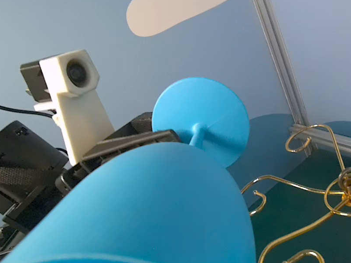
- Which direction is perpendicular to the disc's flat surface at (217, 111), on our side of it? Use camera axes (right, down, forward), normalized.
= x=-0.30, y=0.19, z=-0.94
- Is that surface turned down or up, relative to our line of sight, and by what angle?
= Down by 7°.
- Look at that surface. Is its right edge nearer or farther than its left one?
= Nearer.
